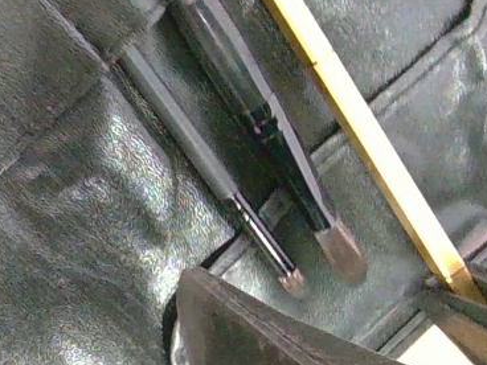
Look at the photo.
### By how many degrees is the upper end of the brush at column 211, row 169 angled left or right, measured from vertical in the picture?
36 deg left

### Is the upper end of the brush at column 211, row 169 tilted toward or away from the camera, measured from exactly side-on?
toward the camera

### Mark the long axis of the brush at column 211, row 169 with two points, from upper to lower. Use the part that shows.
column 124, row 51 and column 304, row 295

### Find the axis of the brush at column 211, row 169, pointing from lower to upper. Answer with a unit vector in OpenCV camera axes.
(-0.52, -0.75, -0.41)

